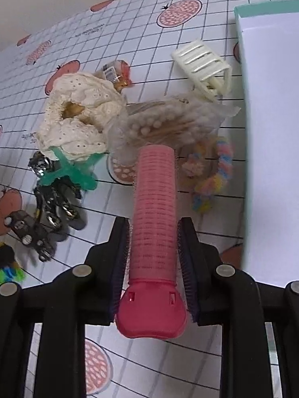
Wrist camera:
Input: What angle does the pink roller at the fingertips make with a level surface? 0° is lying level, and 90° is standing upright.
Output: 15°.
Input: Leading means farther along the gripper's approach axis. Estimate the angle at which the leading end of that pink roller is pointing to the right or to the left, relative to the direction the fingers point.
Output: 3° right.
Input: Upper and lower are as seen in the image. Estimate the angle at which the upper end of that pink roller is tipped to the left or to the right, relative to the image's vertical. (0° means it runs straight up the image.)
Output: 2° right.
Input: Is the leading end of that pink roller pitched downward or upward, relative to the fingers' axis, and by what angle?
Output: 33° up.
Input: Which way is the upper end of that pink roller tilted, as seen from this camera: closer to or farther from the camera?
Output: Farther.
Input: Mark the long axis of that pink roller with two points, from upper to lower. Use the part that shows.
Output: x=157, y=144 and x=149, y=338
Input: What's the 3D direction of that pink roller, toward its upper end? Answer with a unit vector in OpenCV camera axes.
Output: x=0.05, y=-0.84, z=0.54
